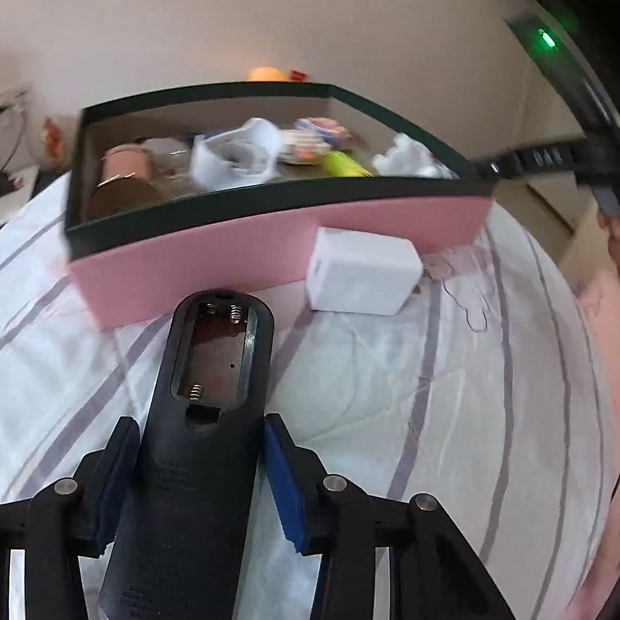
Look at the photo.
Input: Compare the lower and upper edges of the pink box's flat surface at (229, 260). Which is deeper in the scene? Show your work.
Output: Normal (right, down, forward): (0.45, 0.71, -0.54)
Result: The lower edge
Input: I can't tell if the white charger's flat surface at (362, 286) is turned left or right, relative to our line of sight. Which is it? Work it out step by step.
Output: Normal (right, down, forward): (0.12, 0.75, -0.65)
Result: Right
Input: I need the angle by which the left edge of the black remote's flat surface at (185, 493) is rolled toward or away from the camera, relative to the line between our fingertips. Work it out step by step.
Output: Normal (right, down, forward): (0.24, -0.64, -0.73)
Line between the fingertips: (0.93, 0.03, 0.36)
Result: 3 deg away from the camera
